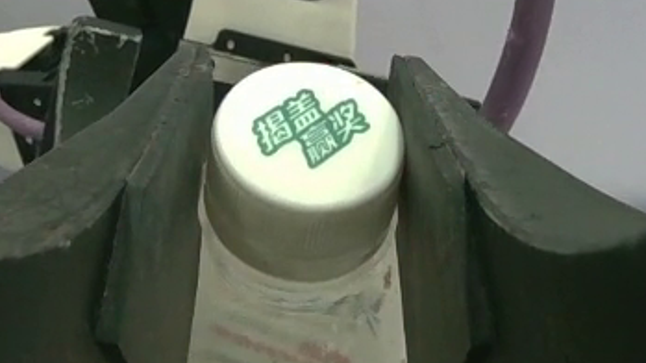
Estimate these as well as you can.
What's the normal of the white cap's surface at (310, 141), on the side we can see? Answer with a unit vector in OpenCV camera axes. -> x=0.07, y=-0.51, z=-0.86
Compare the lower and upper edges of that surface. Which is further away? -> Upper
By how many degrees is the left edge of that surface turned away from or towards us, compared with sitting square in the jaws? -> 3° towards
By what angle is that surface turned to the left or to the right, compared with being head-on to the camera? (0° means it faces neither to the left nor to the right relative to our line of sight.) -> 4° right
